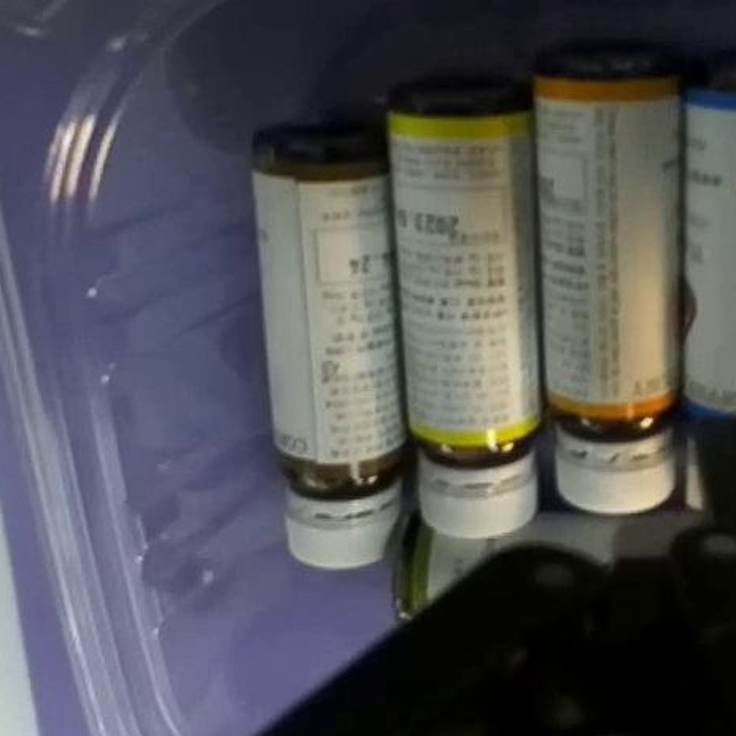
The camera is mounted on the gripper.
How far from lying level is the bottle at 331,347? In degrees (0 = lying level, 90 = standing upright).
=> 0°
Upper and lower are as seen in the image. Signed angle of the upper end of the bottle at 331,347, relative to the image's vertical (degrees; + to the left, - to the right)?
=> 3
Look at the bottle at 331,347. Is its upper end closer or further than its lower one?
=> closer
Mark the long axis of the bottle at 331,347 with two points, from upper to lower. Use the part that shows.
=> 320,125 and 342,567
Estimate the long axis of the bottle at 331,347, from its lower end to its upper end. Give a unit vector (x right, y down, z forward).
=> [-0.03, -0.94, -0.35]
